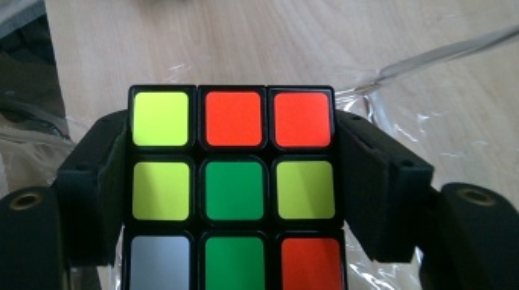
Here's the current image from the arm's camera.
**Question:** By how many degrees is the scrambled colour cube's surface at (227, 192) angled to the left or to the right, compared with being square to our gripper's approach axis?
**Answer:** 0 degrees

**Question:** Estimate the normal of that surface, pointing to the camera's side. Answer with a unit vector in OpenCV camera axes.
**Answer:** x=0.18, y=-0.11, z=-0.98

